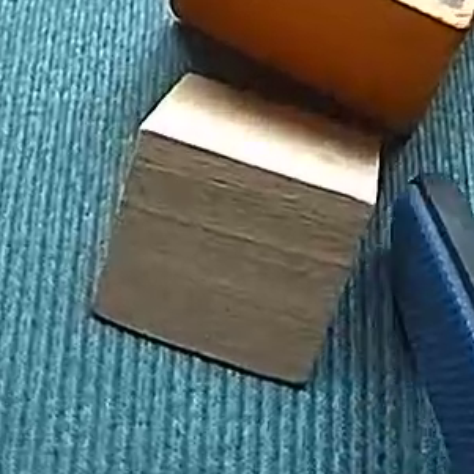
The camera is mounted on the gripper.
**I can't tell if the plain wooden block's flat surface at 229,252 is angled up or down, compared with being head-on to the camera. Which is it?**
down

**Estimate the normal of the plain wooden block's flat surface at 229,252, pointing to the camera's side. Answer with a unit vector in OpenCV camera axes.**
(-0.17, 0.36, -0.92)

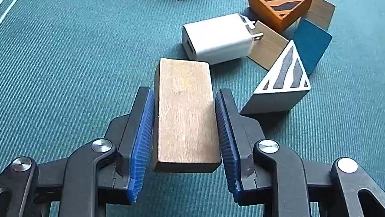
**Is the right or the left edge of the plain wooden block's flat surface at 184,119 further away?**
the right edge

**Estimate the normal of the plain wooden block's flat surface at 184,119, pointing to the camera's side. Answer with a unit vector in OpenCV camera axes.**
(0.24, -0.57, -0.79)

